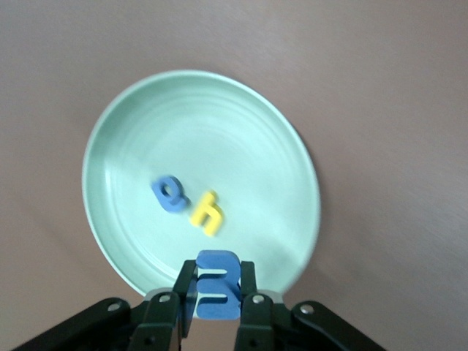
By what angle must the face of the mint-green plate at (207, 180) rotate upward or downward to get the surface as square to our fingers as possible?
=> Turn it 5 degrees upward
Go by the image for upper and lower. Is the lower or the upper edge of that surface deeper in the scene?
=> The lower edge
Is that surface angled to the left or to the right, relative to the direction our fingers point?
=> To the left
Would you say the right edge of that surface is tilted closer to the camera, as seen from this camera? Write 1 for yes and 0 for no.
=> 1
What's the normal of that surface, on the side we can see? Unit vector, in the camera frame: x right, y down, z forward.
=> (-0.28, 0.16, -0.95)
